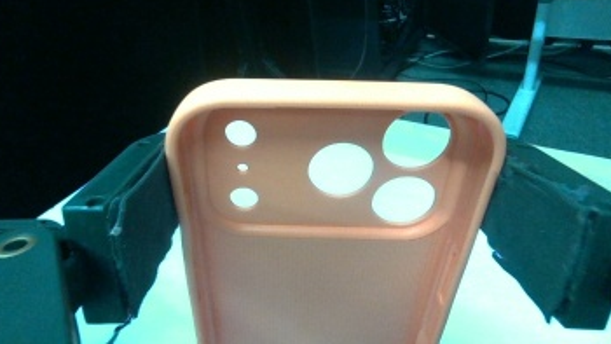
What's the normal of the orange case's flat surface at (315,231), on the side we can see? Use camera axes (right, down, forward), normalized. [0.01, 0.45, -0.89]
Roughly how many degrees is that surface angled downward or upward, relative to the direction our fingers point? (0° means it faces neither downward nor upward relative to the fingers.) Downward by 3 degrees
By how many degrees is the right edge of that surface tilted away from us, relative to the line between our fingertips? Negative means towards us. -2
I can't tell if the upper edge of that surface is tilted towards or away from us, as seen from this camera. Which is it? Towards us
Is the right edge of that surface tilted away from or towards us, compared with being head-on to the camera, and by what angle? Away from us by 2 degrees
